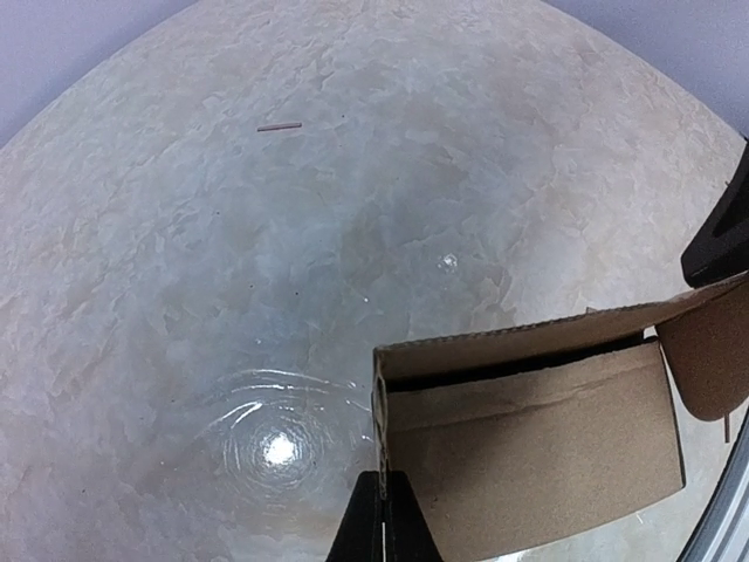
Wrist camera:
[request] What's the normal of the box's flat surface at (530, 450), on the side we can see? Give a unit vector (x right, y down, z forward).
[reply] (-0.02, -0.36, -0.93)
